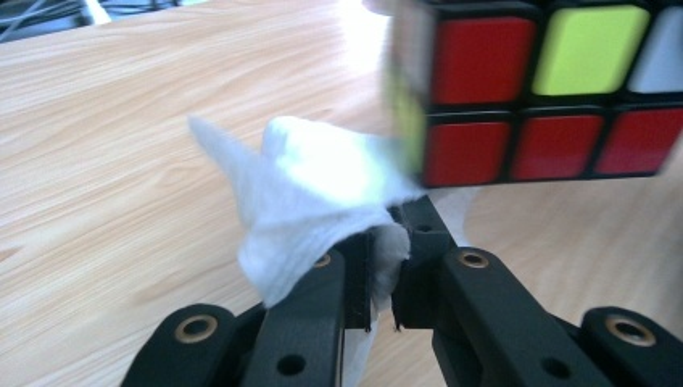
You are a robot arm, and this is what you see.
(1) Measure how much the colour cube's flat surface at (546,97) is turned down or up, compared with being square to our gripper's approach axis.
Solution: 19° down.
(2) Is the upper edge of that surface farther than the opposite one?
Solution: No.
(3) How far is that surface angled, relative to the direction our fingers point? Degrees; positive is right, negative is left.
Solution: 1
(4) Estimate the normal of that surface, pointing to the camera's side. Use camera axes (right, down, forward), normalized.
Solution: (0.02, 0.59, -0.81)
